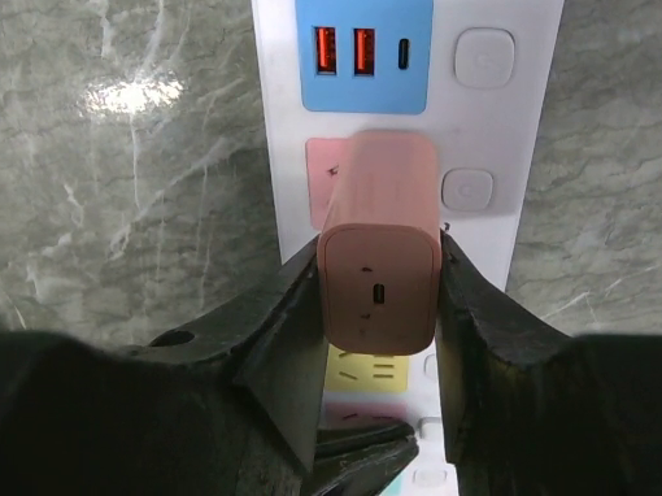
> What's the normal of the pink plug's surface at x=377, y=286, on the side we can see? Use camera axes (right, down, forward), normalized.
[-0.14, 0.54, -0.83]
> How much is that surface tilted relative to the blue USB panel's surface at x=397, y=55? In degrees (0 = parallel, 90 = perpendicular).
6 degrees.
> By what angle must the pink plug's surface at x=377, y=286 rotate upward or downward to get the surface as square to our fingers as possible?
Turn it down by 24 degrees.
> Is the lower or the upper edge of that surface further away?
Lower.
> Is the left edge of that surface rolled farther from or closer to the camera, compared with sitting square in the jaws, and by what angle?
0 degrees.
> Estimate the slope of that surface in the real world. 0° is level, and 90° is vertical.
7 degrees.
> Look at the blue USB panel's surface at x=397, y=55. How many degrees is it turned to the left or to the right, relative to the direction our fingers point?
0 degrees.
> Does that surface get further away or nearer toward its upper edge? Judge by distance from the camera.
Nearer.
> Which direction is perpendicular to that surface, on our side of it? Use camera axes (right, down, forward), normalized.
[-0.12, 0.63, -0.76]
